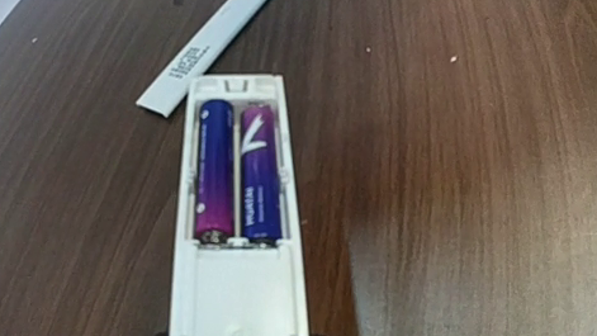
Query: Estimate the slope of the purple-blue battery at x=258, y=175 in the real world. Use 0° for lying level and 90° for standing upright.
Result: 1 deg
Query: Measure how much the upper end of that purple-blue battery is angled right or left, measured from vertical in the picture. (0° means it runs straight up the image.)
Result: Left by 2 deg
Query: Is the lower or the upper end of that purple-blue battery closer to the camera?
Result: Lower
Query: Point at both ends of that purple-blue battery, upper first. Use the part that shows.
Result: x=256, y=105 and x=261, y=244
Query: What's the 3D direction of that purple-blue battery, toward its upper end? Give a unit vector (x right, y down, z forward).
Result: (-0.09, -0.80, 0.59)
